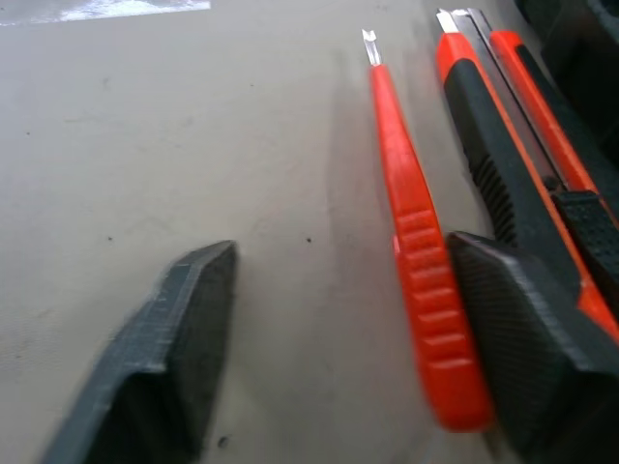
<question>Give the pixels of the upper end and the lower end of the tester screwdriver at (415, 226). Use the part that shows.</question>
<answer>(369, 29) and (462, 432)</answer>
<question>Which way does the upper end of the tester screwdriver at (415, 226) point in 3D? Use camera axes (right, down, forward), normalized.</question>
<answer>x=-0.06, y=-0.87, z=0.50</answer>
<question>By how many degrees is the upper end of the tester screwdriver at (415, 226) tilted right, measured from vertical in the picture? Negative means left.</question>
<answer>-13</answer>
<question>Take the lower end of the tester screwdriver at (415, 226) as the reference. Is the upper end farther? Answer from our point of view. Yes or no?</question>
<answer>yes</answer>
